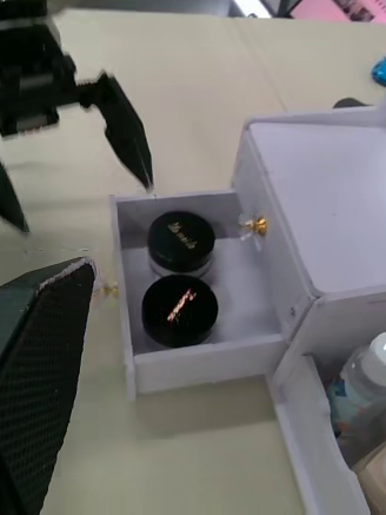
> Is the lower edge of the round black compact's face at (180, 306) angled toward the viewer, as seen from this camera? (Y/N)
Y
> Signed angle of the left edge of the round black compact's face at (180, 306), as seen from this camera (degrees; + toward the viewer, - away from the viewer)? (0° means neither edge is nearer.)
3
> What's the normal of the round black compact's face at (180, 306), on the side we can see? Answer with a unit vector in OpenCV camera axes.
(0.07, -0.58, -0.81)
